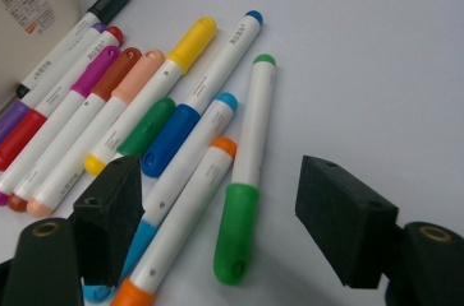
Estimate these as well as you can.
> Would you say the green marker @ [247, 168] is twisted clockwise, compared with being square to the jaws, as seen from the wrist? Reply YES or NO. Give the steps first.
Ends: upper [267, 54]; lower [227, 284]
Axis, lower to upper (right, down, forward): (0.18, -0.86, 0.47)
Fingers: (-0.14, -0.29, 0.95)
Result: YES
